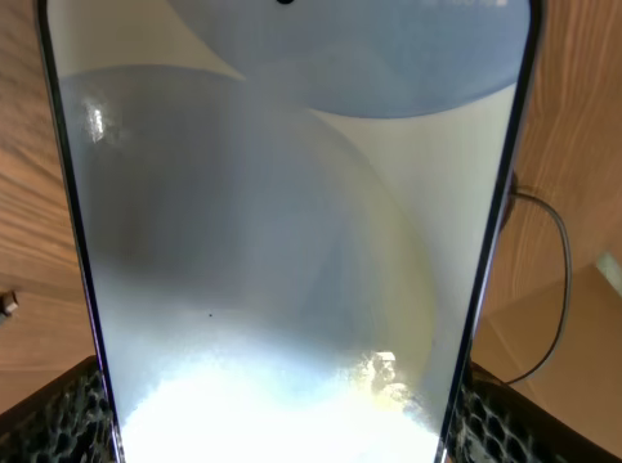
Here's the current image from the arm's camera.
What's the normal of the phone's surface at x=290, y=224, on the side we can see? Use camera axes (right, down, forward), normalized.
(0.06, 0.37, -0.93)
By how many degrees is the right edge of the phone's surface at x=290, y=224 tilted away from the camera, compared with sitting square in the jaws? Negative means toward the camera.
1
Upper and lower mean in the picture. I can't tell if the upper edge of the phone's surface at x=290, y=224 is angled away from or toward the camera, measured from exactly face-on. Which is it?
toward
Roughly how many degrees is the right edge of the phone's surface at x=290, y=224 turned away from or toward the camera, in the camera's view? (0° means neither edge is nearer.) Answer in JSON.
{"direction": "away", "degrees": 1}
